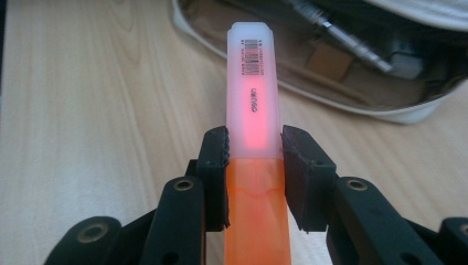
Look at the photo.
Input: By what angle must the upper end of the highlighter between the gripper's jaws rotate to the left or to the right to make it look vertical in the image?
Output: turn it to the right by 2°
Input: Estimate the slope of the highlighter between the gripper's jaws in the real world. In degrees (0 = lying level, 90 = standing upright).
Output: 1°
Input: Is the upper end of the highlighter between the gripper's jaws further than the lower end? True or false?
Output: true
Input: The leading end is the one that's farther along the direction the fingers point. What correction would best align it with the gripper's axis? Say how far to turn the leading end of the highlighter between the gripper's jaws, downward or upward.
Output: turn it downward by 44°
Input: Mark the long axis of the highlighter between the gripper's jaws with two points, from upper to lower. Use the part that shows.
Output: (249, 21) and (259, 264)
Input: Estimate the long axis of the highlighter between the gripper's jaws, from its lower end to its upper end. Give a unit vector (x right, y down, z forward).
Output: x=0.00, y=-0.88, z=0.47
